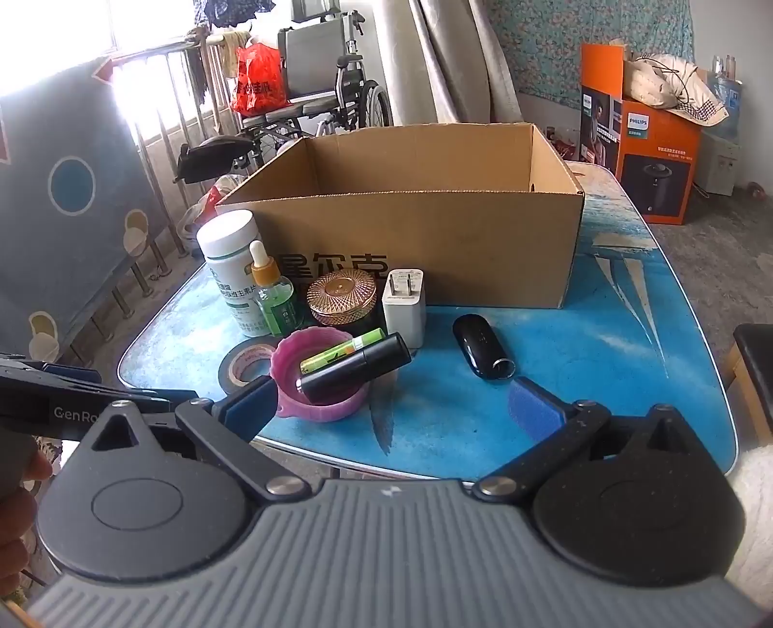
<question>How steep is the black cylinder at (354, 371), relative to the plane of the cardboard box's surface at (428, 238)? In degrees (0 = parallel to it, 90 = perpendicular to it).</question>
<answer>26 deg</answer>
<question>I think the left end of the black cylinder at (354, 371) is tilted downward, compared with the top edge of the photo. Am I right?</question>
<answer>Yes</answer>
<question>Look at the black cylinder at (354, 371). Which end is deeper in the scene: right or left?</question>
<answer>Left</answer>
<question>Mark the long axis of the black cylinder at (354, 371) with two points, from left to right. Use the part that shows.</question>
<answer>(303, 398) and (405, 344)</answer>
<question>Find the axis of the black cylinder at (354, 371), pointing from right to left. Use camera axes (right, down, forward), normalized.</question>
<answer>[-0.87, 0.49, 0.09]</answer>
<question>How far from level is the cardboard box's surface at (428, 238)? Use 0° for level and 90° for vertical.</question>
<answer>88 deg</answer>
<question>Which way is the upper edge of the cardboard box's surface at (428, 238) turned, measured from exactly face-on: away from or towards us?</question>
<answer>Towards</answer>
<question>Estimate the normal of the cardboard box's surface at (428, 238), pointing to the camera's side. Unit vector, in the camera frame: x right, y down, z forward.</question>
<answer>[-0.19, 0.69, -0.69]</answer>
